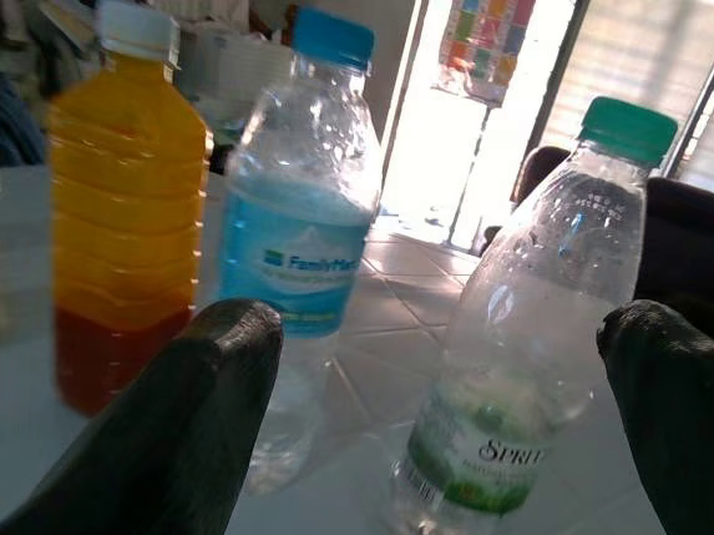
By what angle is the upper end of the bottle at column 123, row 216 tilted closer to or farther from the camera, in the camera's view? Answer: 21 degrees closer
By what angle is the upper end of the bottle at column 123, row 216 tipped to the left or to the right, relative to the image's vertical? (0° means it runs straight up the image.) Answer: 6 degrees right
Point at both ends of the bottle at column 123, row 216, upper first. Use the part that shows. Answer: column 144, row 6 and column 103, row 413
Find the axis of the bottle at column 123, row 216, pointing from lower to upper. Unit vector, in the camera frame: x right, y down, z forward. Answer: [0.26, -0.91, -0.33]
